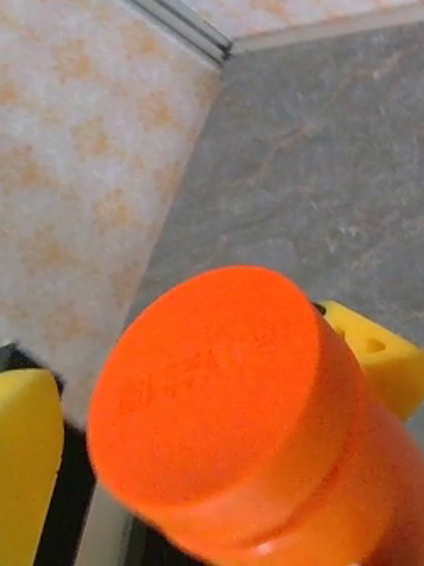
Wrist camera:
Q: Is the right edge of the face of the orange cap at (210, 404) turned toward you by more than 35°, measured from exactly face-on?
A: no
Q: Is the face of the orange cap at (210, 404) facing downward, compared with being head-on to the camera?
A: no
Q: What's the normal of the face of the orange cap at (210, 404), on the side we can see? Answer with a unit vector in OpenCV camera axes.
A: x=-0.40, y=-0.59, z=-0.70
